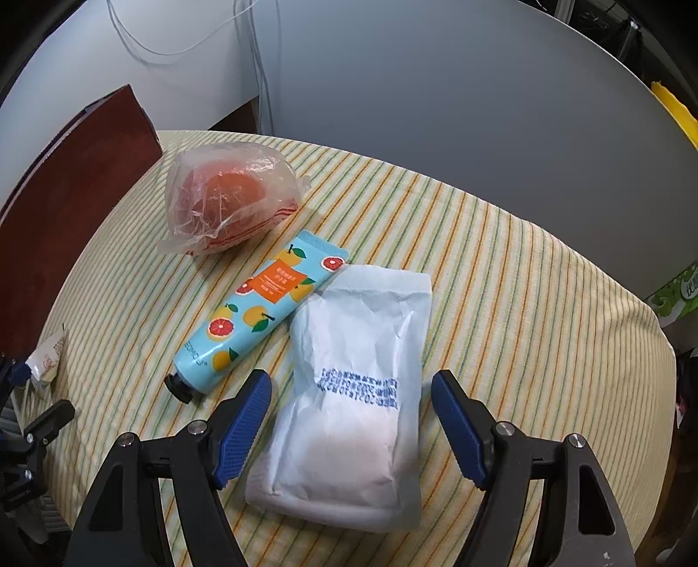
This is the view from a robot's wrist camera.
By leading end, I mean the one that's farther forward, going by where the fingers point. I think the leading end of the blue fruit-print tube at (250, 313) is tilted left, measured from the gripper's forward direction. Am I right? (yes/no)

No

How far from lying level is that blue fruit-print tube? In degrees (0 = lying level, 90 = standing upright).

5°

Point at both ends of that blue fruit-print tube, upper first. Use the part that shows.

(331, 234) and (175, 397)

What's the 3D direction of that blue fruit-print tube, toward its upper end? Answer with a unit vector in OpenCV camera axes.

(0.61, -0.67, 0.42)

